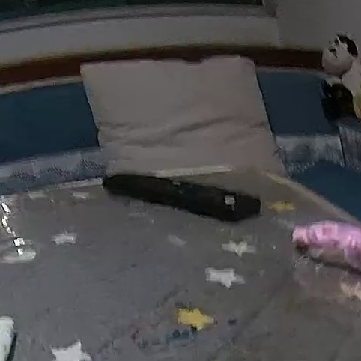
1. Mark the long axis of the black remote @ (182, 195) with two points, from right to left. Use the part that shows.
(260, 214) and (103, 180)
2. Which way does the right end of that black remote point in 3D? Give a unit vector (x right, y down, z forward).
[0.75, 0.11, -0.66]
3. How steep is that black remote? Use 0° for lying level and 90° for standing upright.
0 degrees
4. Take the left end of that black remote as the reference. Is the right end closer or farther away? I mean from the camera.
closer
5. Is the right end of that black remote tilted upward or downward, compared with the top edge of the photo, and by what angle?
downward by 12 degrees
